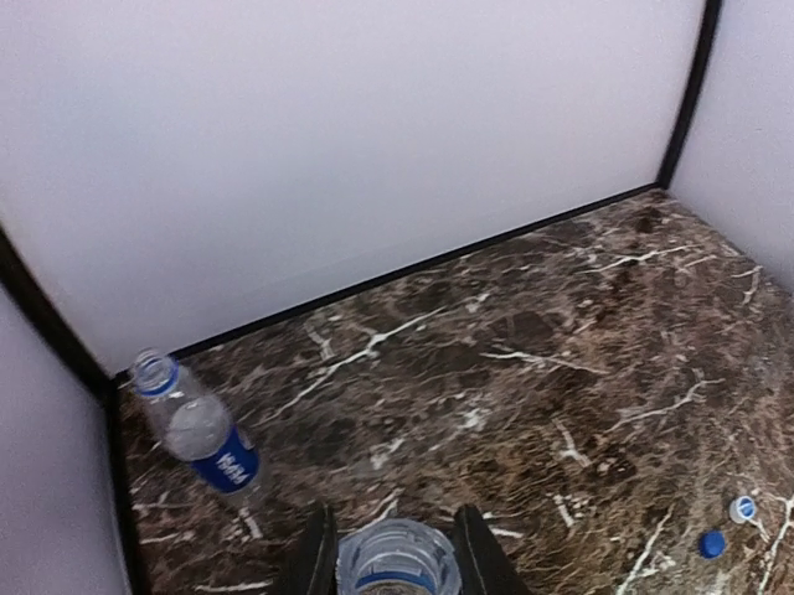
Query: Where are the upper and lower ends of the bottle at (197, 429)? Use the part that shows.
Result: (140, 353) and (259, 499)
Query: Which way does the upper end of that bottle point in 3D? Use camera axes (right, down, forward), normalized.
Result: x=-0.11, y=-0.75, z=-0.65
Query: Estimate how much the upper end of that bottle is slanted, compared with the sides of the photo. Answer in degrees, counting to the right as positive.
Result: -39
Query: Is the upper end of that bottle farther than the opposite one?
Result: No
